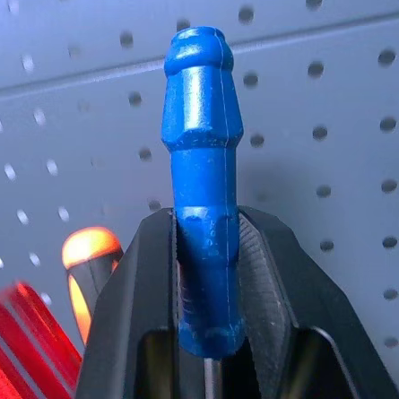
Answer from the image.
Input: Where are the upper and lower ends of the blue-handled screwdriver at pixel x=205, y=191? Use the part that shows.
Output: x=199, y=27 and x=211, y=359
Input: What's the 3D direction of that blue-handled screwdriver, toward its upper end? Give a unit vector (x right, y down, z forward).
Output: x=-0.04, y=-1.00, z=-0.04
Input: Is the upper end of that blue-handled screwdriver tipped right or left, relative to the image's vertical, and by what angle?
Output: Left by 2°.
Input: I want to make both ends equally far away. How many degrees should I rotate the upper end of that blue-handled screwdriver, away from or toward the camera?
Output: Turn it away from the camera by 1°.
